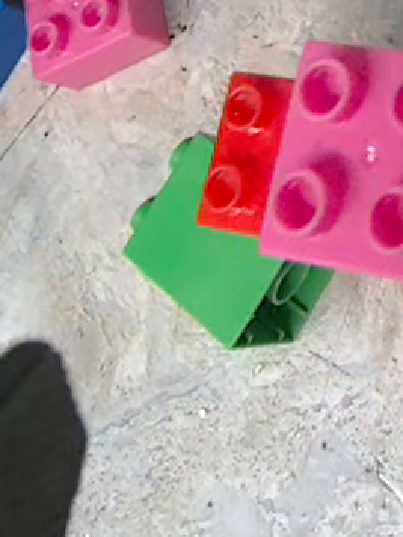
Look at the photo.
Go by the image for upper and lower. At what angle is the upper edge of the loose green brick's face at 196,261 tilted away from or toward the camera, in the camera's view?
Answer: away by 4 degrees
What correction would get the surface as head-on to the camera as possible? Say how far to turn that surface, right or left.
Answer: turn it right by 27 degrees
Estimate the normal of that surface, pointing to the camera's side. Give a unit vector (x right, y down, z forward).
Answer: (-0.46, -0.06, -0.89)
